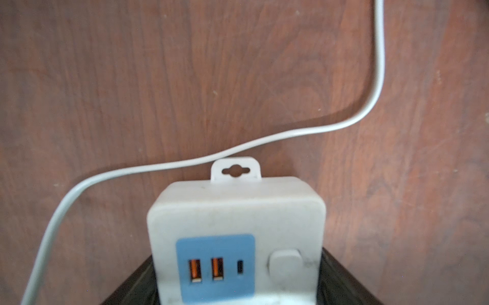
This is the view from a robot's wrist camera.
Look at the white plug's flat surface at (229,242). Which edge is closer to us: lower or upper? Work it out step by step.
Normal (right, down, forward): x=0.08, y=0.13, z=-0.99
Result: Upper.

